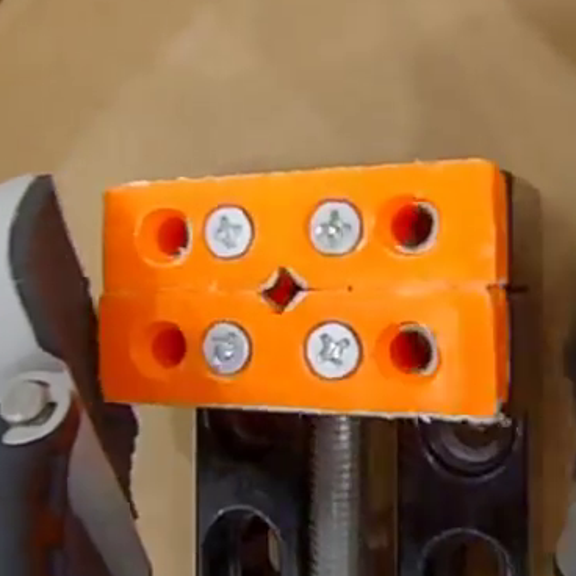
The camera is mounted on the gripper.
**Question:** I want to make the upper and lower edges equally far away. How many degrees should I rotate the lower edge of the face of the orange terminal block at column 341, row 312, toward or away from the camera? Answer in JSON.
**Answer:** {"turn": "toward", "degrees": 1}

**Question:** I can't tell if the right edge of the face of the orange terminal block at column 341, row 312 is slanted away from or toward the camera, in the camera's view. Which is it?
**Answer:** toward

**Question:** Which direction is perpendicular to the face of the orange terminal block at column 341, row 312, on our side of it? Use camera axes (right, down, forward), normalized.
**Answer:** (-0.37, -0.01, -0.93)

